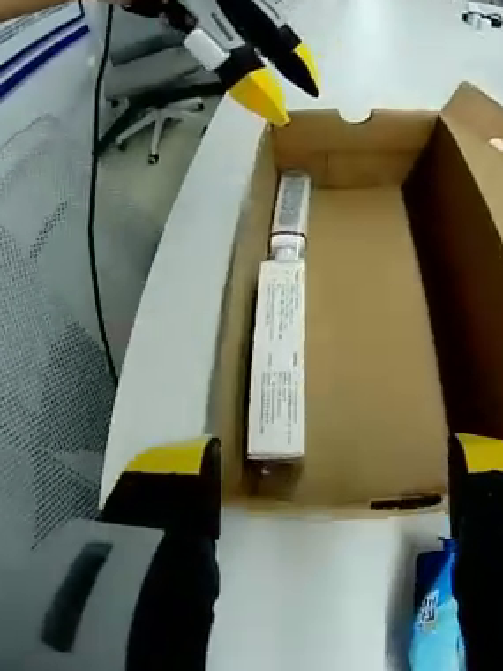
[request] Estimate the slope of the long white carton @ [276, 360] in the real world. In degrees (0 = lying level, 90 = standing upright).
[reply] 0 degrees
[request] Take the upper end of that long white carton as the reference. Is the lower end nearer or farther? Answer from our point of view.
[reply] Nearer
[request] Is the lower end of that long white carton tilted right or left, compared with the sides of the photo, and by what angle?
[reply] Left by 2 degrees
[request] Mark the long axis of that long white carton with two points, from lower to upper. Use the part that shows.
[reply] [273, 461] and [282, 259]
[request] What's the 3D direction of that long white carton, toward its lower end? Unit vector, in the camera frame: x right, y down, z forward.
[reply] x=-0.09, y=0.88, z=-0.46
